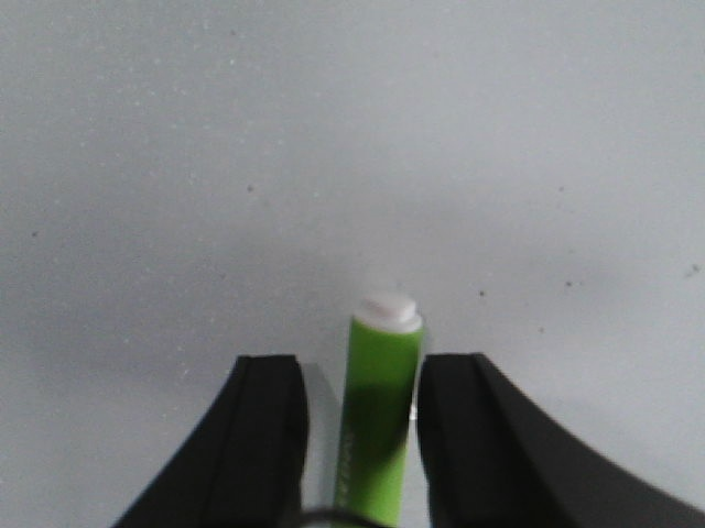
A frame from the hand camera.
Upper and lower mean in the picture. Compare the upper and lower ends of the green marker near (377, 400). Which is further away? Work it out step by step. Ends: upper (390, 293); lower (363, 520)
Axis, lower to upper (right, down, forward): [0.09, -0.95, -0.30]
Result: The lower end.
